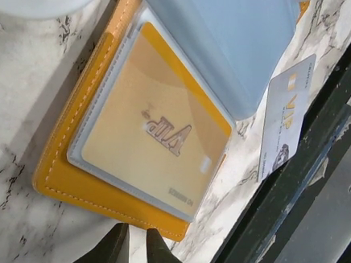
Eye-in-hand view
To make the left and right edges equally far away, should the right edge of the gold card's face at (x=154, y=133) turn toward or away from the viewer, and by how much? turn it 46 degrees toward the viewer
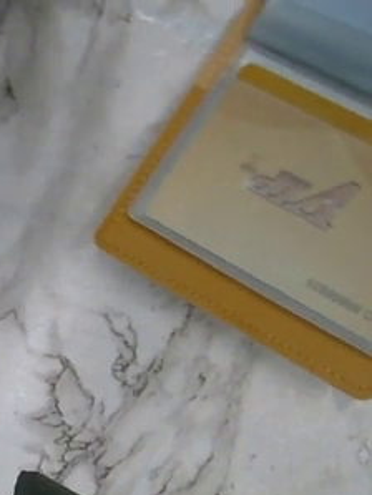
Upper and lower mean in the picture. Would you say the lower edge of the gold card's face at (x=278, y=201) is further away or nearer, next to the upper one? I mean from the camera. nearer
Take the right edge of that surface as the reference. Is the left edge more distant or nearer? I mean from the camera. nearer
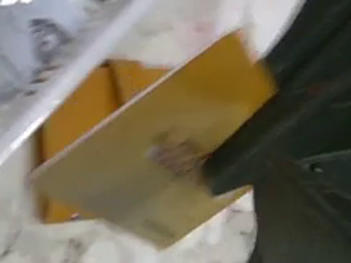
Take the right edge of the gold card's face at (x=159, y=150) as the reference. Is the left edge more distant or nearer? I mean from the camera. nearer
